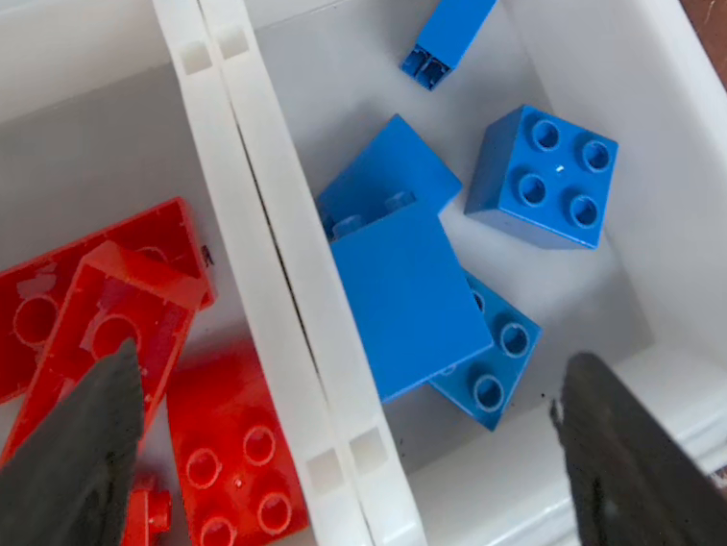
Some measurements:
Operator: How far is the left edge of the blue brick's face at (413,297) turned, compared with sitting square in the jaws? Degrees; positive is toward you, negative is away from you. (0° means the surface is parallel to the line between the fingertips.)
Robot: -5
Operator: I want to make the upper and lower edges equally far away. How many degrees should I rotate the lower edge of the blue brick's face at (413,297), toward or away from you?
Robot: Turn it 5 degrees away from me.
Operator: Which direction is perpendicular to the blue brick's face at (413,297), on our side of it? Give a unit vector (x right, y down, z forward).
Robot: x=-0.07, y=-0.12, z=-0.99
